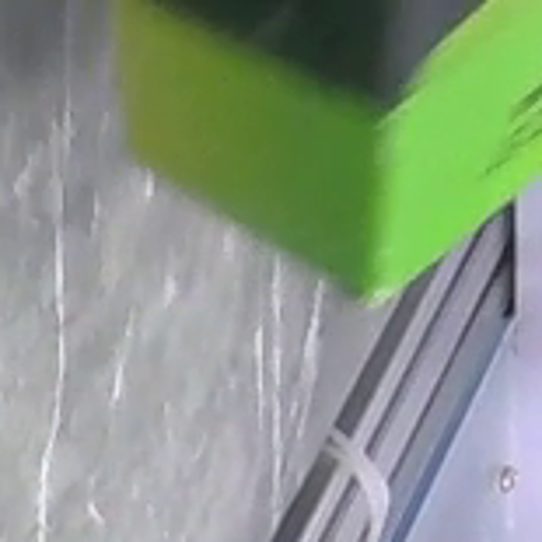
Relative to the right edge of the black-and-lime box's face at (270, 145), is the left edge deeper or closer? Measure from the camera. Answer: Deeper
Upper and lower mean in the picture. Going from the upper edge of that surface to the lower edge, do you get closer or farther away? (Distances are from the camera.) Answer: Farther away
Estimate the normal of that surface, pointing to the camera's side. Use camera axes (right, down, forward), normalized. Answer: x=-0.65, y=0.55, z=-0.53
